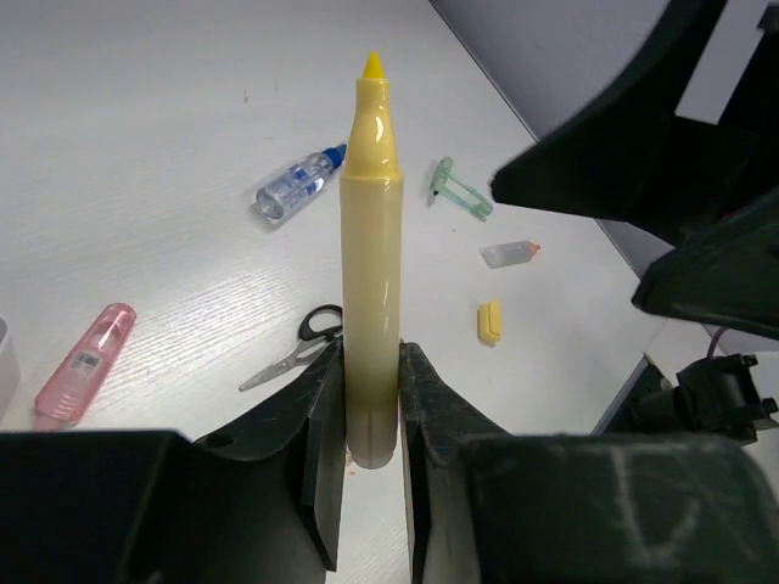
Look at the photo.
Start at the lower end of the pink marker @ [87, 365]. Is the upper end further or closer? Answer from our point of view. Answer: further
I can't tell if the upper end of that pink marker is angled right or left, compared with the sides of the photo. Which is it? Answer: right
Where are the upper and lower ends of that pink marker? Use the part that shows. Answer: [126, 305] and [42, 432]
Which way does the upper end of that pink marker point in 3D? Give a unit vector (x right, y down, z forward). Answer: (0.18, -0.76, 0.63)
